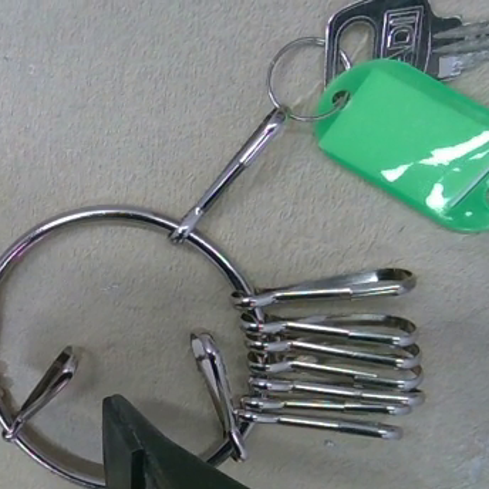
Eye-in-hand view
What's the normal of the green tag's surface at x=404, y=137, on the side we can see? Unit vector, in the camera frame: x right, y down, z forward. (-0.07, 0.22, -0.97)
